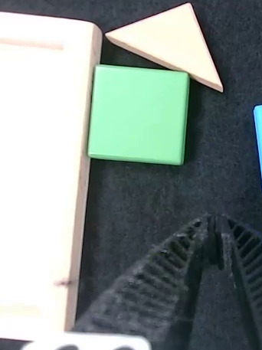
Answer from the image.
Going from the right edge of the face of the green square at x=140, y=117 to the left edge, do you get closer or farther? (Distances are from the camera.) Farther
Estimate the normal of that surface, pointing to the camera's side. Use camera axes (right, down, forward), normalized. x=-0.29, y=-0.03, z=-0.96
